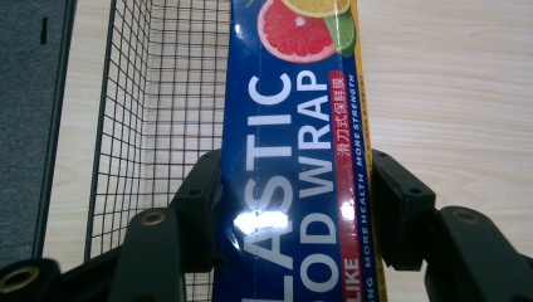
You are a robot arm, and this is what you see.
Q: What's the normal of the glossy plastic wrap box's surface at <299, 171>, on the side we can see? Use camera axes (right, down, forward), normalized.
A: (-0.08, -0.27, -0.96)
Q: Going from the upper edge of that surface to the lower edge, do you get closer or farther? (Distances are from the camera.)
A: Closer.
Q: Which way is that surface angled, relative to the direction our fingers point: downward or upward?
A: Upward.
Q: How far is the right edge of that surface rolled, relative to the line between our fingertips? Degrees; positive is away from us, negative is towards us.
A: -5
